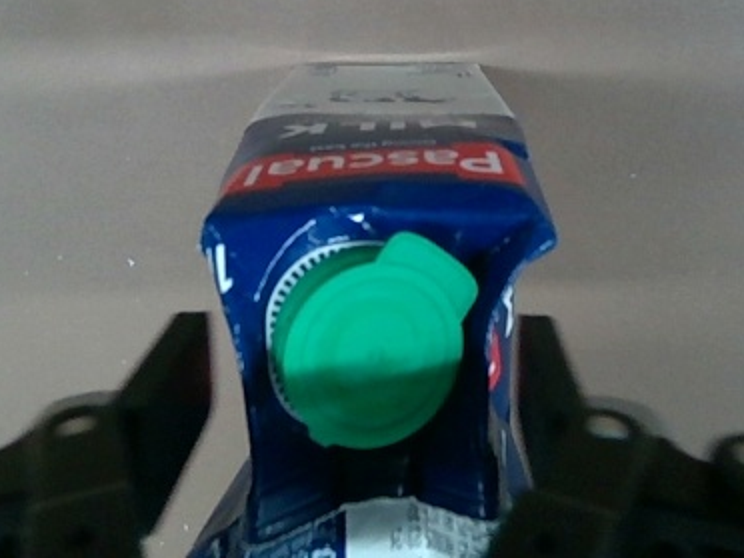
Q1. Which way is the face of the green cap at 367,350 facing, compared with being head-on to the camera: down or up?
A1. down

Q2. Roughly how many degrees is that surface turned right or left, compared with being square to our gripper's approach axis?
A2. 4° right

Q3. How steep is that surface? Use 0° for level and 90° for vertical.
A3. 8°

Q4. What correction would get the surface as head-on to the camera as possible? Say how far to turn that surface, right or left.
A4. turn it 1° left

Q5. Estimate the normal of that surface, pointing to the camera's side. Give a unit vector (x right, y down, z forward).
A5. x=0.03, y=0.28, z=-0.96

